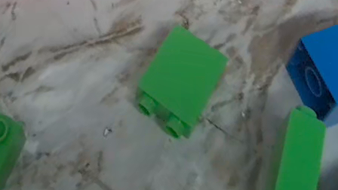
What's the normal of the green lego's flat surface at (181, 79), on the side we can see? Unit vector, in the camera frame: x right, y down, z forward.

(0.12, -0.36, -0.93)

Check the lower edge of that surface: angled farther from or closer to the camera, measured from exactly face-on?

Closer to the camera.

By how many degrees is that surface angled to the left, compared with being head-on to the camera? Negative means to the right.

-8

